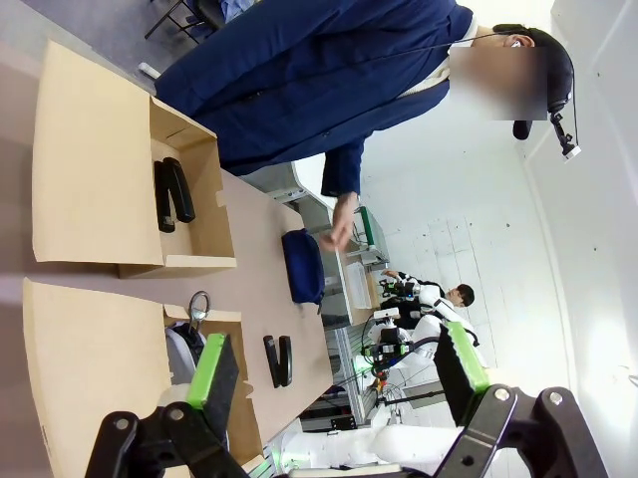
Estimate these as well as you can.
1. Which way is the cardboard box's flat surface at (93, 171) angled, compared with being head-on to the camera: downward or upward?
Upward
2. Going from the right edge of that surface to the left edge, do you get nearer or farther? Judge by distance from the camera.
Nearer
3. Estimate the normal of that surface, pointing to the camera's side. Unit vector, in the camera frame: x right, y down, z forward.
[0.94, -0.24, -0.24]
